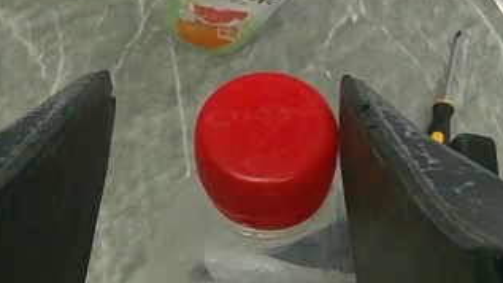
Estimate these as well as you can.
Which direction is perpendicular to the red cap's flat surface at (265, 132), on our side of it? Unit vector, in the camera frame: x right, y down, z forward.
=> [-0.03, -0.40, -0.92]
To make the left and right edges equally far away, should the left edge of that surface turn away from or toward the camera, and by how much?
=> turn it toward the camera by 1 degree
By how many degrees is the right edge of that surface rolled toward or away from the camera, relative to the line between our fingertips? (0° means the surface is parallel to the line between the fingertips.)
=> toward the camera by 2 degrees
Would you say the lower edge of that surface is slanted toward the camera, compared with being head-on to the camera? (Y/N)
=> Y
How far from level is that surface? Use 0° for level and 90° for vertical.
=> 25 degrees
